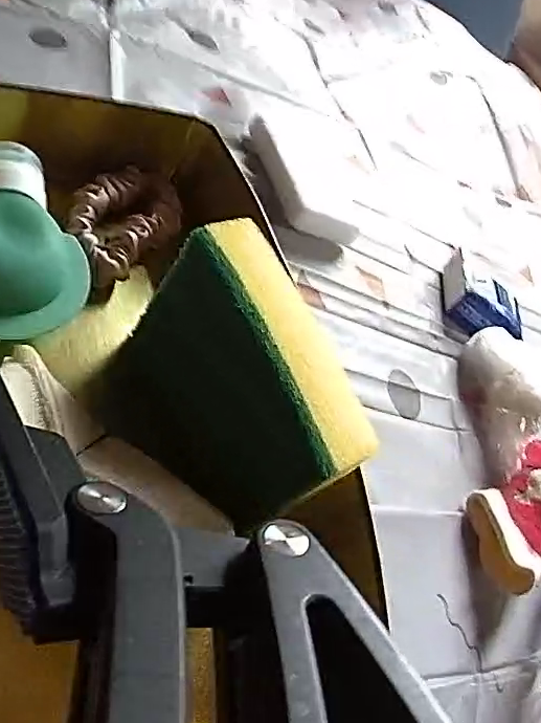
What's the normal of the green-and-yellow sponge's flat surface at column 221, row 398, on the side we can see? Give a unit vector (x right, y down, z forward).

(-0.64, 0.19, -0.74)

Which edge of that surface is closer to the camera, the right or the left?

right

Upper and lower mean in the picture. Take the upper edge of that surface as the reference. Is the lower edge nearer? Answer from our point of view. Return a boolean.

false

